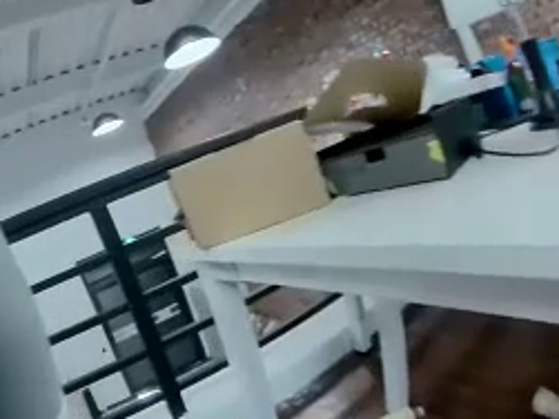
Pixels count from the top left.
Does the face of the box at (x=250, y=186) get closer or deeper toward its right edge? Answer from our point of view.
Deeper
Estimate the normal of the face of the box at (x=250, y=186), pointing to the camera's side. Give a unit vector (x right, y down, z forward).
x=0.28, y=0.06, z=-0.96
